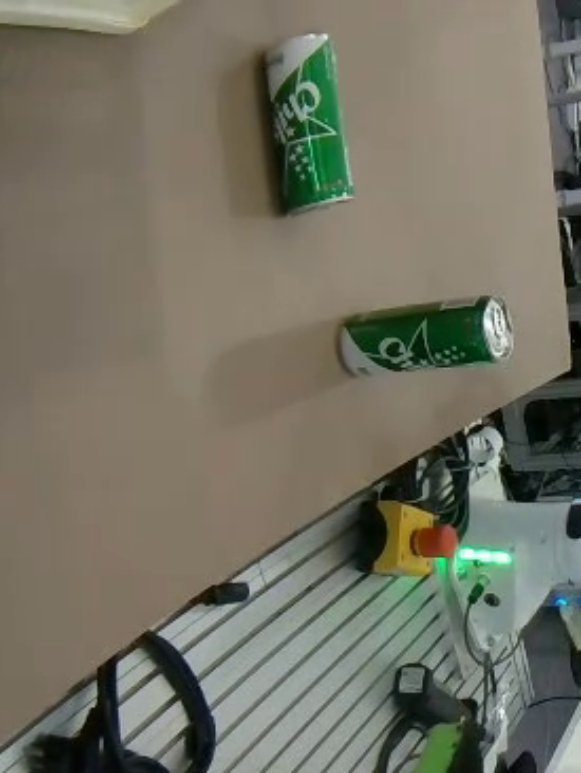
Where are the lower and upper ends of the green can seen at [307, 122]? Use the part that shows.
[320, 208] and [297, 36]
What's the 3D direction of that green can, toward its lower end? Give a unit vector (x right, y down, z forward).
[0.25, 0.96, 0.14]
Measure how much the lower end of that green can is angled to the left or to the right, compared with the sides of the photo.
To the right by 8 degrees
